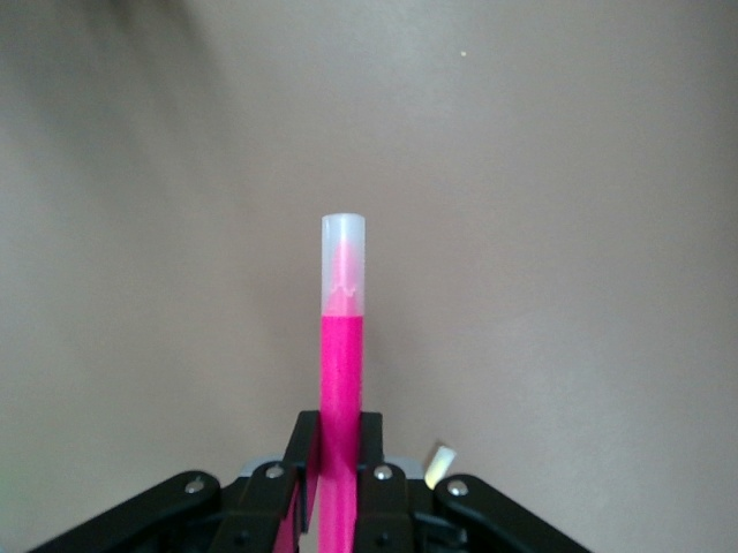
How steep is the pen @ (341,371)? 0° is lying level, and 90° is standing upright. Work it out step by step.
Ends: upper (343,213); lower (338,552)
Axis, lower to upper (right, down, forward): (0.01, -0.99, 0.11)
Up: (-0.07, 0.22, -0.97)
Result: 19 deg
